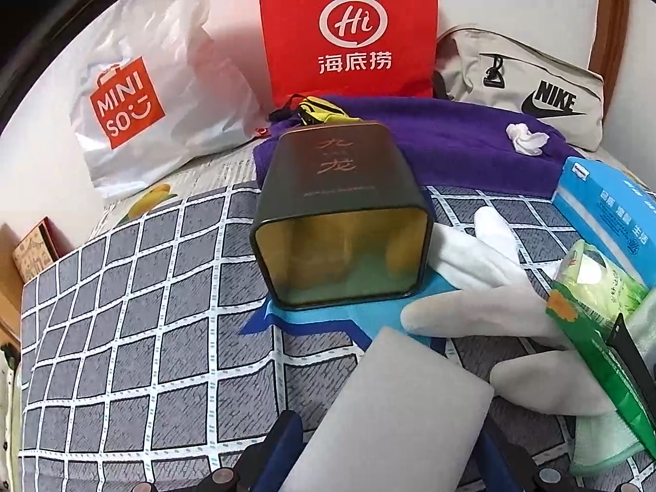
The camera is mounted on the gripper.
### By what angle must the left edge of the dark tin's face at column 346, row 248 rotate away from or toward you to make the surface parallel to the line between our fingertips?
Turn it away from me by 9 degrees.

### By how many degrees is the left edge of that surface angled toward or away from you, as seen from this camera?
Toward me by 5 degrees.

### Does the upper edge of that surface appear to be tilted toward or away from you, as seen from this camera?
Toward me.

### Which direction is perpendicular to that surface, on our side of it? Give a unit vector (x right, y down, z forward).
[0.03, 0.67, -0.74]

